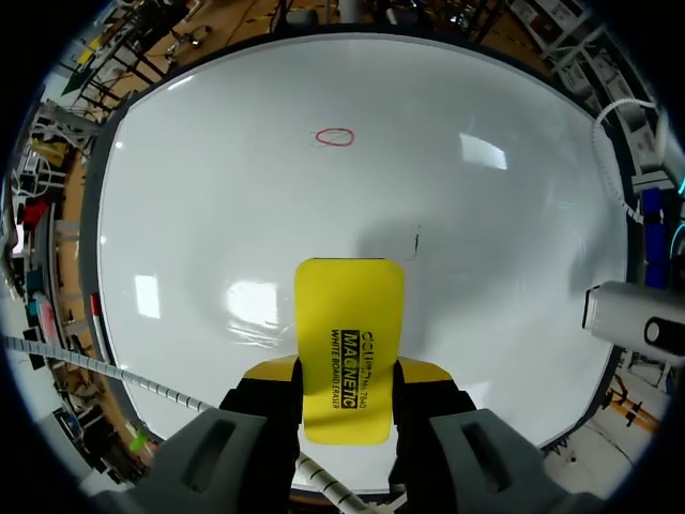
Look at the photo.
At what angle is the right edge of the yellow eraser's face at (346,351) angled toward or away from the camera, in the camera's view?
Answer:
2 deg toward the camera
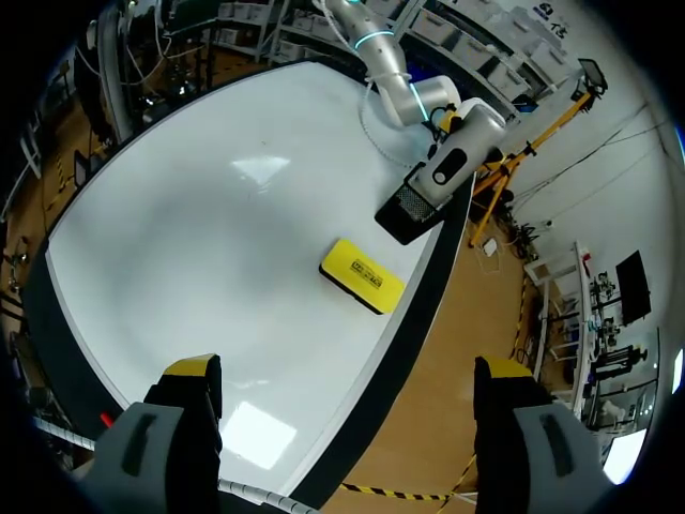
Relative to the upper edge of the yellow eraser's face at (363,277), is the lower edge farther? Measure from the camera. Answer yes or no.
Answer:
No
